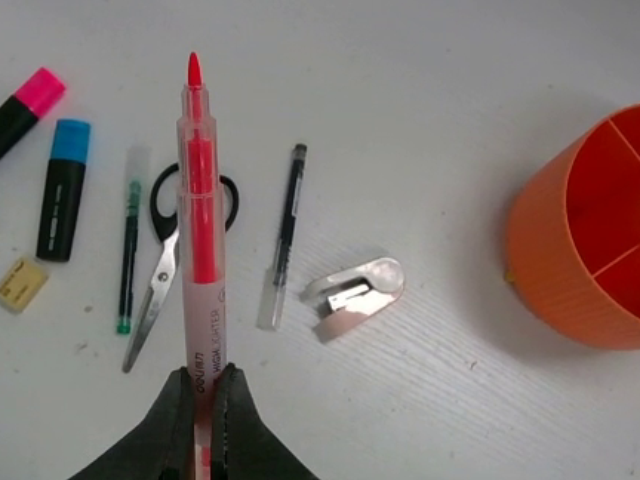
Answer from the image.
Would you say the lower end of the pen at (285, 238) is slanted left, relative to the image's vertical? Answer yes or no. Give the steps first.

Ends: lower (269, 329); upper (302, 144)
Result: Yes.

